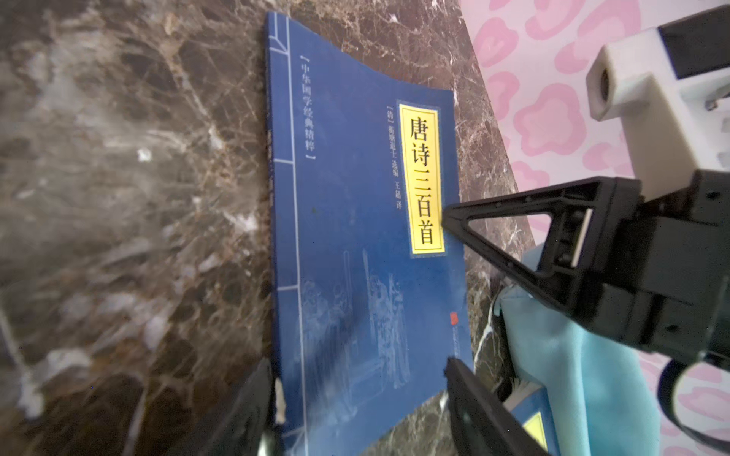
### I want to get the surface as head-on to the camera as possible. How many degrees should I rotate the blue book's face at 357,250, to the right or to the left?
Turn it 37 degrees left.

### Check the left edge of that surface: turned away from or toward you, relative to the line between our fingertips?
Toward.

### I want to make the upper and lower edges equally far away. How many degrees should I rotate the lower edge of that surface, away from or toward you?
Turn it 6 degrees away from me.

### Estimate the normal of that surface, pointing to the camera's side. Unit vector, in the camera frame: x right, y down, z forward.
(0.62, -0.15, -0.77)

